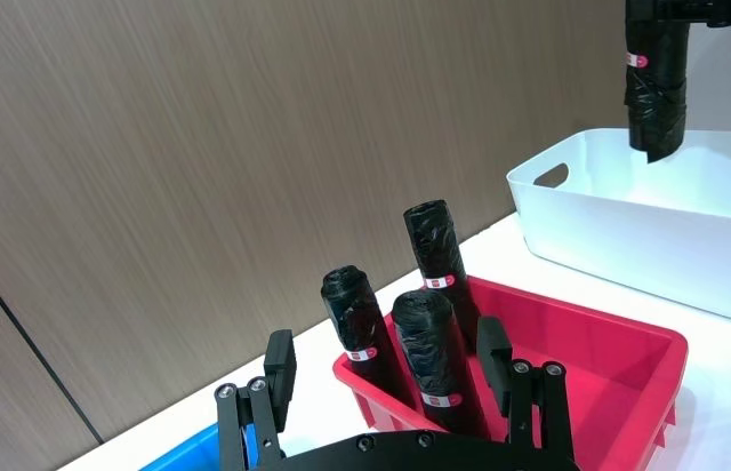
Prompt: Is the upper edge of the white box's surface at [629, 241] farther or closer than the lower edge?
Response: closer

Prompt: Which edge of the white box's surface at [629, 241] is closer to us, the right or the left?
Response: right

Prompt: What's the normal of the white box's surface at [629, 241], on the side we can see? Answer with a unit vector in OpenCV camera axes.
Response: (-0.79, 0.53, -0.31)

